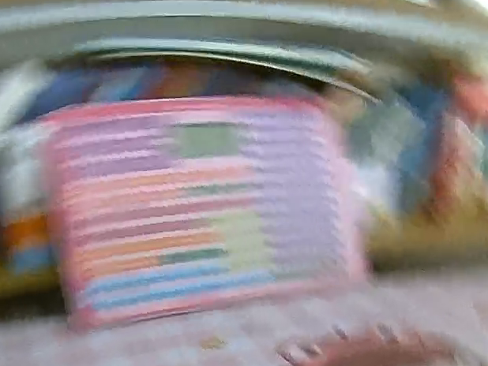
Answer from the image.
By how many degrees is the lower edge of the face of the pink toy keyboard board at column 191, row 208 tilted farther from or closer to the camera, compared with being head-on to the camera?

closer by 14 degrees

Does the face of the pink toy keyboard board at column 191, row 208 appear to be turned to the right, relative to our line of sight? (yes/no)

yes

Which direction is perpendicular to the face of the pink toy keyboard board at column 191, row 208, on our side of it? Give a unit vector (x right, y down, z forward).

(0.39, -0.26, -0.88)

